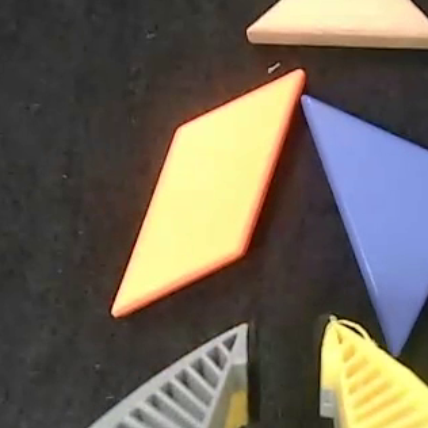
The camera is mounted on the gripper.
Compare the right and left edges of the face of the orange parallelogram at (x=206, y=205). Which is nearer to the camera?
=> The right edge.
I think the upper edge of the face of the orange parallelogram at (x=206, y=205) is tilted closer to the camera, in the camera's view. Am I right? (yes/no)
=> No.
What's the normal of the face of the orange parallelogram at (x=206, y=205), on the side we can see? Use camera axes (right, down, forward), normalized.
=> (-0.18, -0.14, -0.97)
